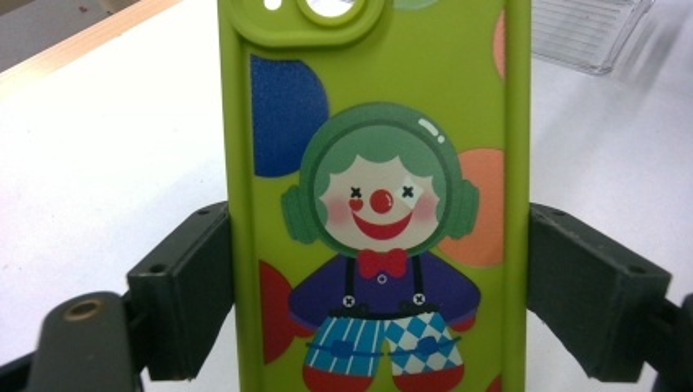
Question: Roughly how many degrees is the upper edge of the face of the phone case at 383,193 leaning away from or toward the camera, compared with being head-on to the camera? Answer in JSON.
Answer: {"direction": "toward", "degrees": 5}

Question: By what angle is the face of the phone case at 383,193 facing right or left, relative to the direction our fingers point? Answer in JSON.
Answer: {"direction": "left", "degrees": 1}

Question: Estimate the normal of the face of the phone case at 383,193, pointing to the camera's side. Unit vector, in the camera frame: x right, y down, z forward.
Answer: [-0.01, 0.10, -1.00]

